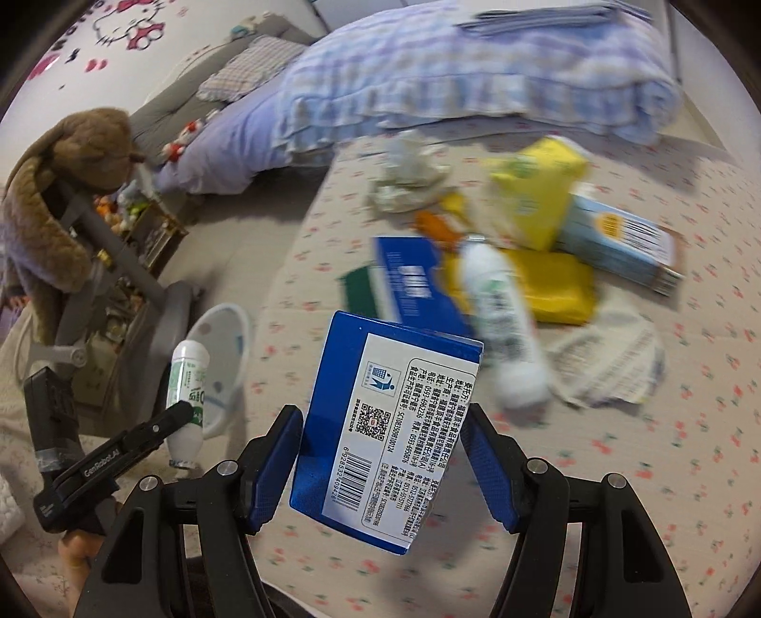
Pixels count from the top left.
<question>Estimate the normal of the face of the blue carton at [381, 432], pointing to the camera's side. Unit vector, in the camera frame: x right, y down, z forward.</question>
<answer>[-0.29, -0.20, -0.94]</answer>
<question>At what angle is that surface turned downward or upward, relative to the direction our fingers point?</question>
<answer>22° up.</answer>
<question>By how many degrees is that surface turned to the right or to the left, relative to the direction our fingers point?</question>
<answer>18° left.</answer>
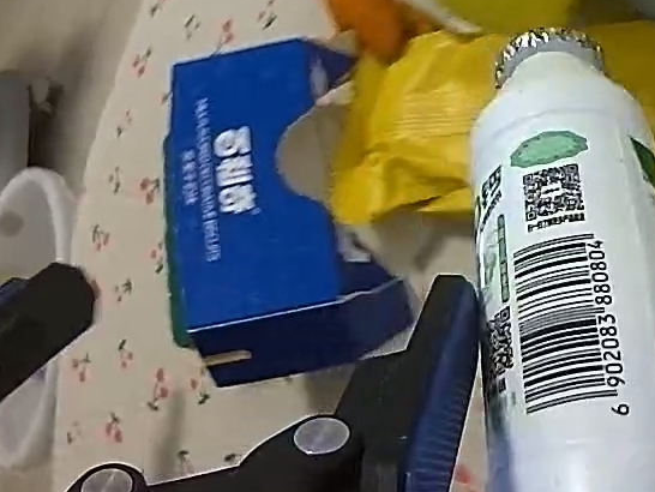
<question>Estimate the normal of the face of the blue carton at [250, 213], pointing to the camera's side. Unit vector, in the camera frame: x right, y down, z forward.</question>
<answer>[-0.12, -0.33, -0.94]</answer>
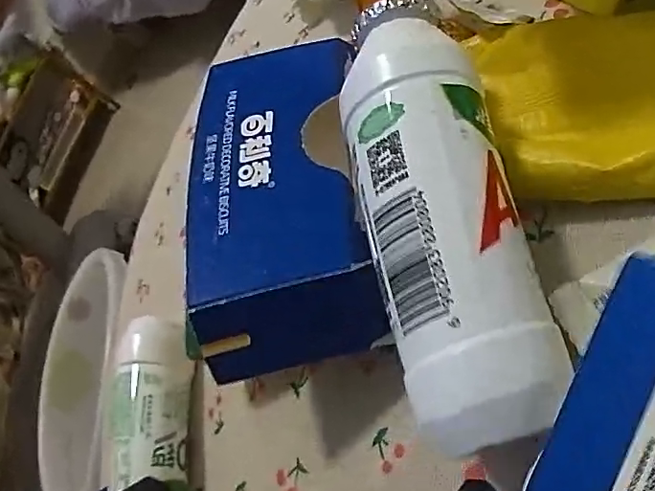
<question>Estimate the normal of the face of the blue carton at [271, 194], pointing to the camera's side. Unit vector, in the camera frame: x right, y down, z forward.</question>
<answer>[-0.14, -0.52, -0.84]</answer>
